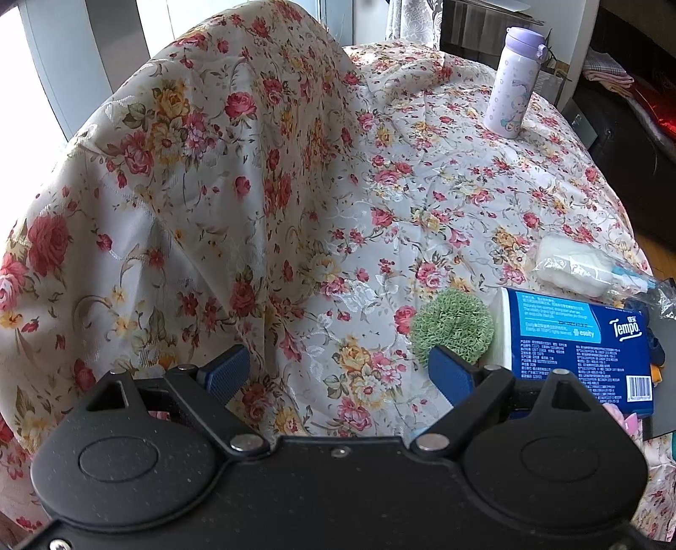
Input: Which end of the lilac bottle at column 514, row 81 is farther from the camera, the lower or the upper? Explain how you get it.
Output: Ends: upper column 529, row 29; lower column 497, row 134
Axis, lower to upper (right, down, forward): x=0.01, y=-0.56, z=-0.83
Result: Lower
